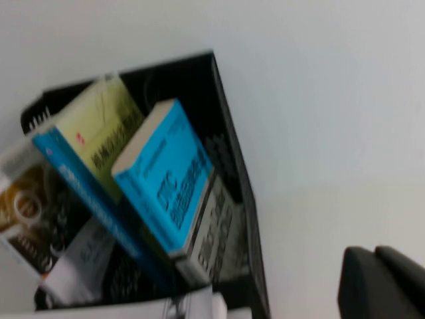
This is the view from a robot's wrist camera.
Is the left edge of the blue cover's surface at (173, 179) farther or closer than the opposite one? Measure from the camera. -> Closer.
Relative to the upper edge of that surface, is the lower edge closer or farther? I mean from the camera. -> Closer.
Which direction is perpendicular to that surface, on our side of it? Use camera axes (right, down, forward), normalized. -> x=0.89, y=-0.29, z=-0.34
